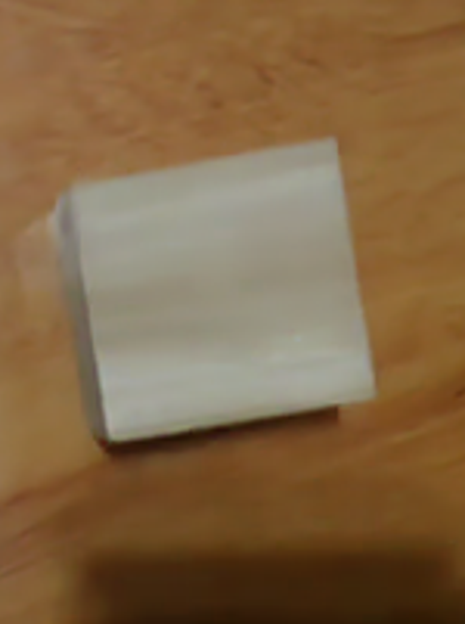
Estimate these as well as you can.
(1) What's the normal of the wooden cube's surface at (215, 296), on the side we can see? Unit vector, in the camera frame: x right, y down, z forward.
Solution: (0.19, -0.05, -0.98)
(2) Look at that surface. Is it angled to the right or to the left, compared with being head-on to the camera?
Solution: right
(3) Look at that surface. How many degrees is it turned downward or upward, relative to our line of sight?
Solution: 4° up
